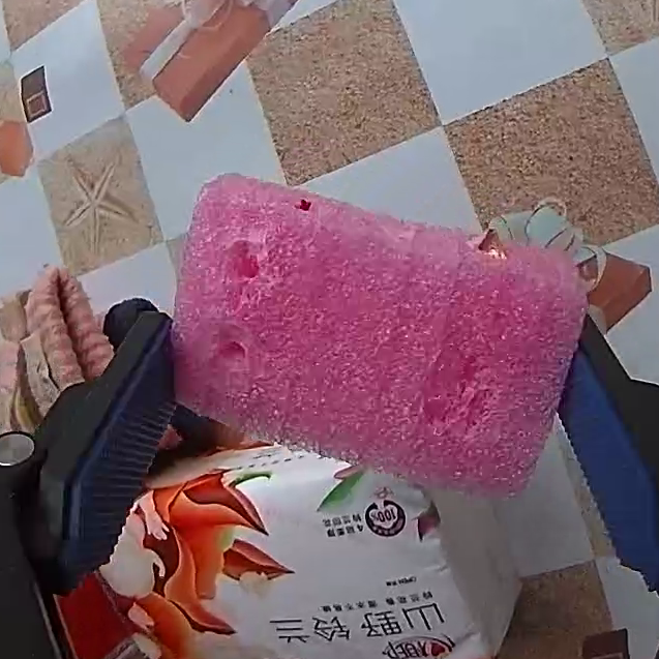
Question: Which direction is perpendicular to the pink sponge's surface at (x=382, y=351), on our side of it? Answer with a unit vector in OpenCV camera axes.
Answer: [-0.19, 0.26, -0.95]

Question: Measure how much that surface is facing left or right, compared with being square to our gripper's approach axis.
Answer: Left by 8 deg

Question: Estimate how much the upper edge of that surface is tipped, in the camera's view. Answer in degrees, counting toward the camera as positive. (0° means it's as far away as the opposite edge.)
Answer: 17

